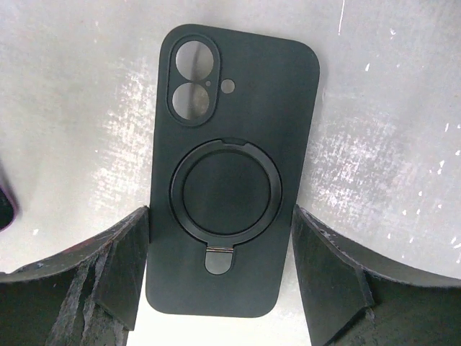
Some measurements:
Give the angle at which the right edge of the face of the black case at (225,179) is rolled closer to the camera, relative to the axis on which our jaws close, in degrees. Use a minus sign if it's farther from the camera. 1
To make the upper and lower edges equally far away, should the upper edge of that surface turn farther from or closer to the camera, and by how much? turn it 13° farther from the camera
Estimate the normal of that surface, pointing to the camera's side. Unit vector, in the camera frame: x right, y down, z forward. x=0.00, y=0.19, z=-0.98
